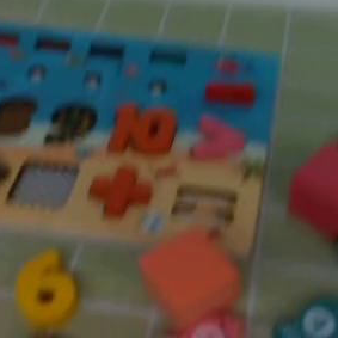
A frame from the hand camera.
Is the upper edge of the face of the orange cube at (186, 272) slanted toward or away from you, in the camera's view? Away
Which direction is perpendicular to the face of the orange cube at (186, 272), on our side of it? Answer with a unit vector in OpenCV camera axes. (-0.04, -0.64, -0.77)
